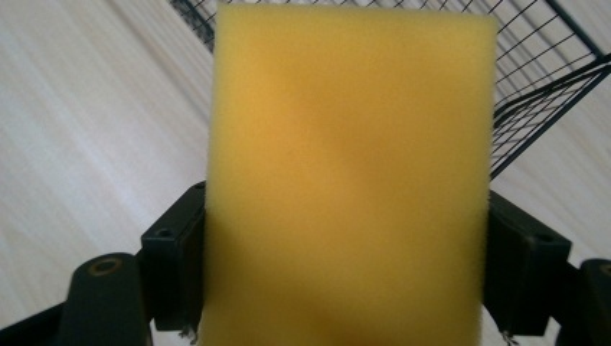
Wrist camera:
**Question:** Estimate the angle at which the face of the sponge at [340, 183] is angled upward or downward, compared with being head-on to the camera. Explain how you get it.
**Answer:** Normal (right, down, forward): [0.00, 0.09, -1.00]
Result: 7 degrees down.

